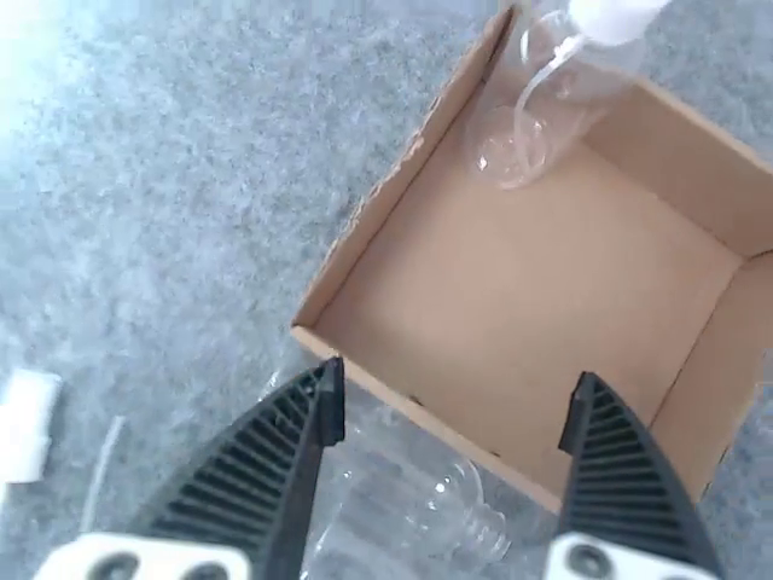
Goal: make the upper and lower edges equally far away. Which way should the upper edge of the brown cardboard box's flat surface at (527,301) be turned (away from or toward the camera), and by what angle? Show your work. Normal (right, down, forward): [0.05, -0.09, -0.99]
Result: turn it toward the camera by 4 degrees
